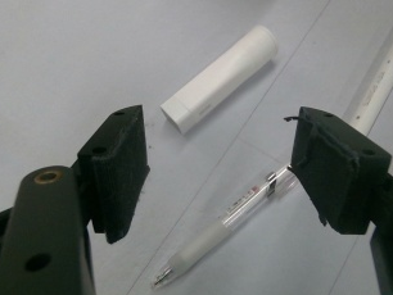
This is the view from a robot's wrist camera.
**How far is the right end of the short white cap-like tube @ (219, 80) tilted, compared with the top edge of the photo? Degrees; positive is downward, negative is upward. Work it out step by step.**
Ends: right (273, 35); left (170, 121)
Result: -40

